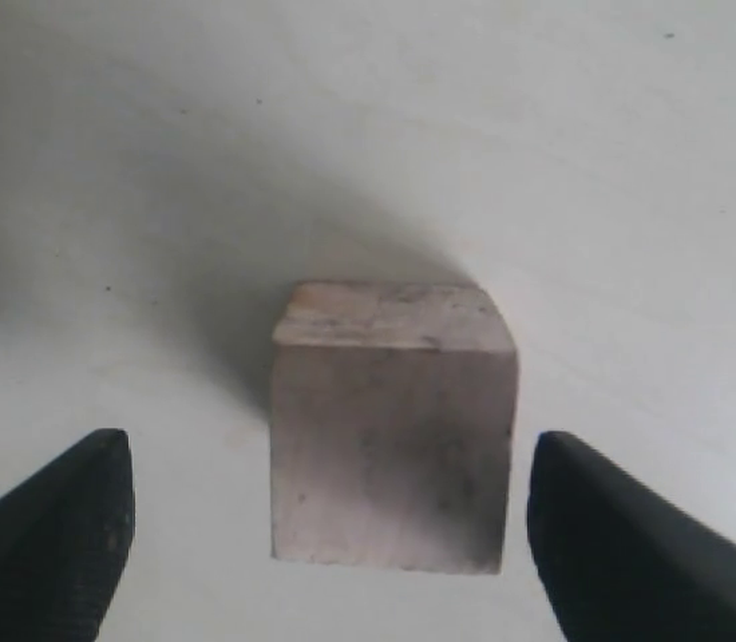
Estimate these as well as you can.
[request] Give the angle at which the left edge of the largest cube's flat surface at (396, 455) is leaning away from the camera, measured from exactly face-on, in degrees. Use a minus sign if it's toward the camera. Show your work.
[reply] Normal (right, down, forward): (-0.08, 0.27, -0.96)
Result: 2
